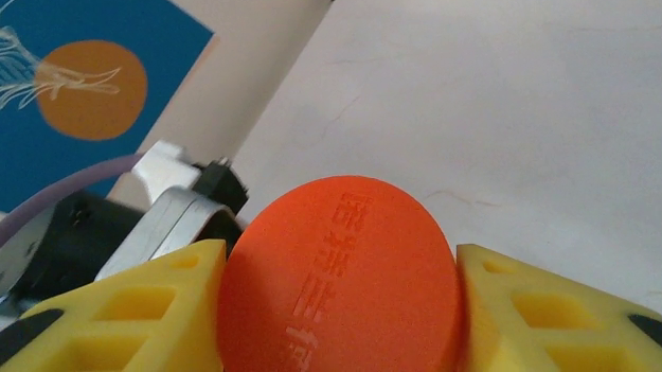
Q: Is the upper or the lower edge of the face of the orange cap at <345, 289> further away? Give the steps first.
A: Normal (right, down, forward): x=-0.13, y=-0.53, z=-0.84
Result: the upper edge
